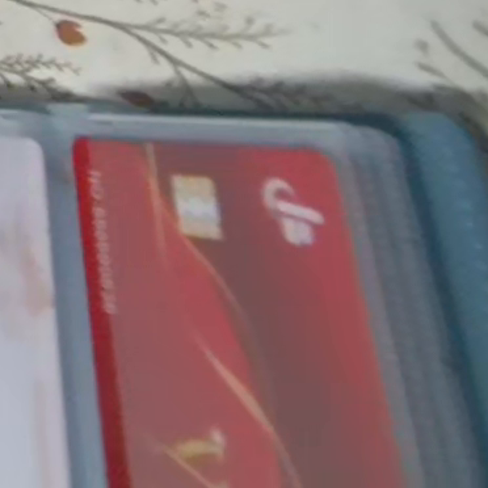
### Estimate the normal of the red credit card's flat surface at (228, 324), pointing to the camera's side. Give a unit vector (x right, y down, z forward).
x=-0.54, y=-0.05, z=-0.84

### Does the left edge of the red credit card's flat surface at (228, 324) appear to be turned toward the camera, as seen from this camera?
No.

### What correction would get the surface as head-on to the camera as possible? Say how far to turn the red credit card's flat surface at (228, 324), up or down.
Turn it down by 1°.

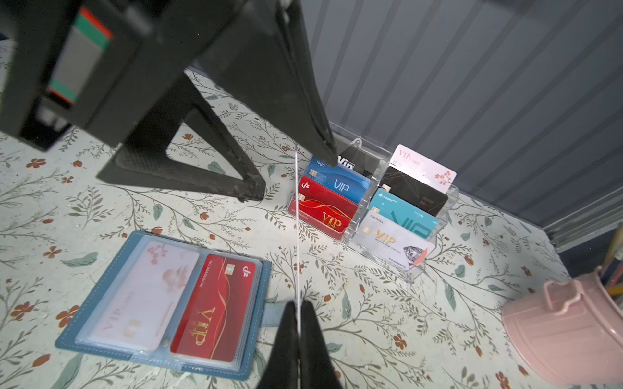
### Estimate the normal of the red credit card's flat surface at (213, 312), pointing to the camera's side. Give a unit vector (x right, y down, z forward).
x=0.24, y=-0.65, z=-0.72

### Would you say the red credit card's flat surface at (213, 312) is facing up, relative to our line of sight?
Yes.

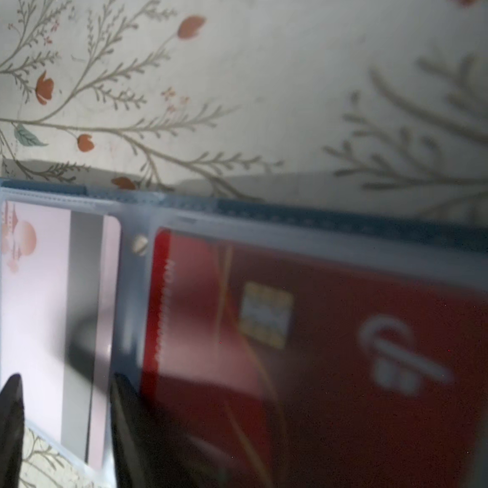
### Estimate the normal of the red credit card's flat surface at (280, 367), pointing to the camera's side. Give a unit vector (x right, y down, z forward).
x=-0.14, y=0.07, z=-0.99

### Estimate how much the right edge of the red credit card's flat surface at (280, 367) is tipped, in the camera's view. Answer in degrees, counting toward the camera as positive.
6

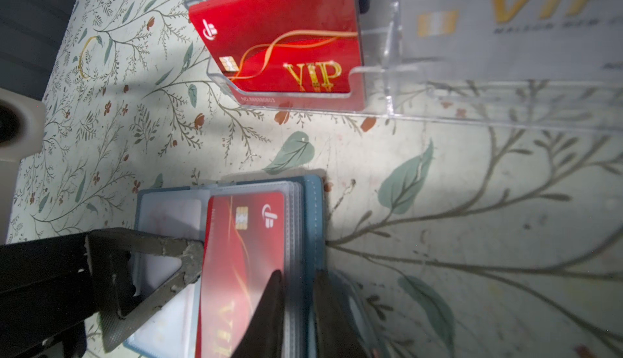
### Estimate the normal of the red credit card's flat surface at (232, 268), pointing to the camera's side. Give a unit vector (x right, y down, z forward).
x=-0.42, y=-0.14, z=-0.89

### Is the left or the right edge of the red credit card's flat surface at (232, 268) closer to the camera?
The right edge.

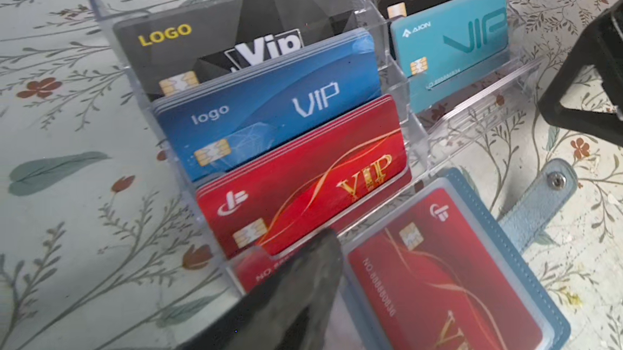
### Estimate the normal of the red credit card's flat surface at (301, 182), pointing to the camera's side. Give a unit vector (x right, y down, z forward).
x=0.35, y=0.47, z=-0.81

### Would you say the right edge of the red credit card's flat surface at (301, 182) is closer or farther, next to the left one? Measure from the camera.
Farther.

